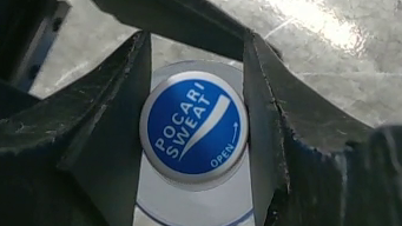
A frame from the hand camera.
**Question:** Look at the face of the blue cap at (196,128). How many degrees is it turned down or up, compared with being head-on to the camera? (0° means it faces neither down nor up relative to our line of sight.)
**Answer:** 3° up

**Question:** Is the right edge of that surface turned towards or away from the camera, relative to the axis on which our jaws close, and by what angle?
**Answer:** 2° towards the camera

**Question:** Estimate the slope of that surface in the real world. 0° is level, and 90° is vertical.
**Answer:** 20°

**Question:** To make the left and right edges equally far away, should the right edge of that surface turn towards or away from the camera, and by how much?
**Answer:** Turn it 5° away from the camera

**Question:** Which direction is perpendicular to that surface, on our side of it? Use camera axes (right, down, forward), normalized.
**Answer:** [-0.08, -0.08, -0.99]

